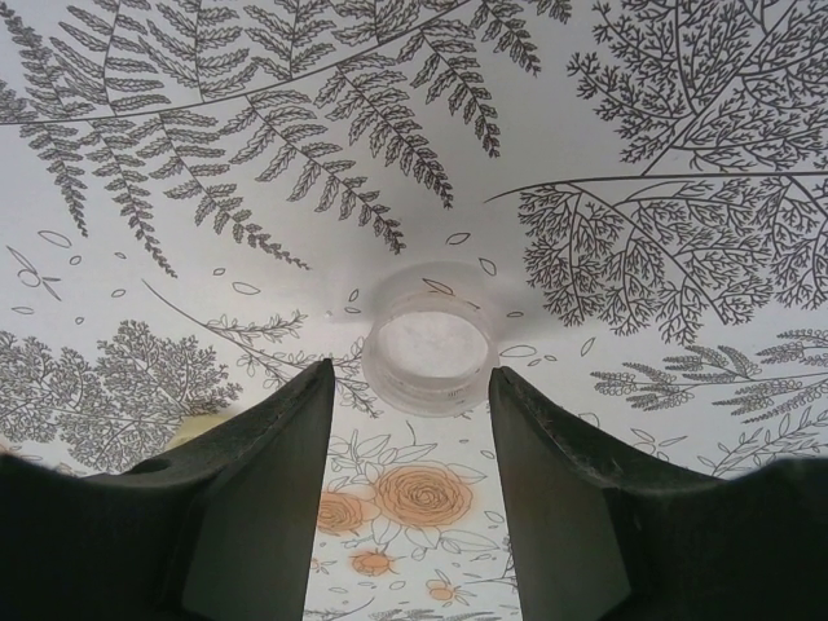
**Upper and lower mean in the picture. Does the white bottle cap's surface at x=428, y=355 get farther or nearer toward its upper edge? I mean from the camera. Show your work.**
Normal (right, down, forward): [-0.10, 0.53, -0.84]
Result: nearer

